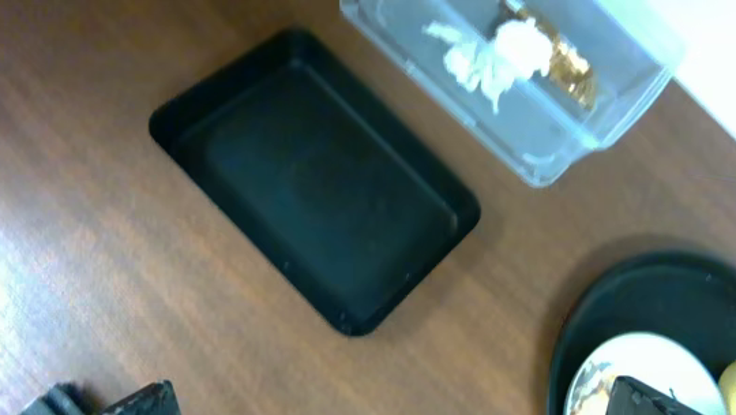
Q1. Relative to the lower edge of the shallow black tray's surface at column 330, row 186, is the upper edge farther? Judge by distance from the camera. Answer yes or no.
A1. Yes

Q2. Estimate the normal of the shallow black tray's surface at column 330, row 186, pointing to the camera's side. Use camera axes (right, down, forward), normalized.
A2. (0.15, -0.35, -0.93)

